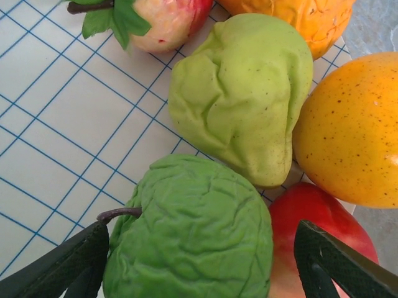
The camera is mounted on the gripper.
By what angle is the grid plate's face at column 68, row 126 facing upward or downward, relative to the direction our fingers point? 37° upward
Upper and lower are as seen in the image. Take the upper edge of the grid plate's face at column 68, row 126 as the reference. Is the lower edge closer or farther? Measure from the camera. Closer
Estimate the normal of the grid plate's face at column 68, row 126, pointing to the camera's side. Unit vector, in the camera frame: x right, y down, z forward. (0.29, -0.16, -0.94)
